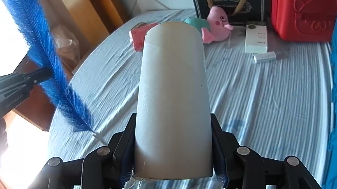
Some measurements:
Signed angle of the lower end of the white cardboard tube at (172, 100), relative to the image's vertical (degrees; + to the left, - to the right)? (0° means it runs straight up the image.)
0
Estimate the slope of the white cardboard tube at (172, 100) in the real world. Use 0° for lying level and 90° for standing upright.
11 deg.
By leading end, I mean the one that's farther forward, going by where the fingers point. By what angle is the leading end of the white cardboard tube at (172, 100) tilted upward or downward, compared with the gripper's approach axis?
Upward by 46 deg.
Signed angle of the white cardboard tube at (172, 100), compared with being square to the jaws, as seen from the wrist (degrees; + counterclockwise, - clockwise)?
1
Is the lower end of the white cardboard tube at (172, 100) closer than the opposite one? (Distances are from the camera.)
Yes.
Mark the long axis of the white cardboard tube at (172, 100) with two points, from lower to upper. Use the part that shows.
(173, 179) and (172, 21)
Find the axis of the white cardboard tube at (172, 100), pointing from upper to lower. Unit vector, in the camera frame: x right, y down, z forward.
(0.00, 0.93, -0.38)
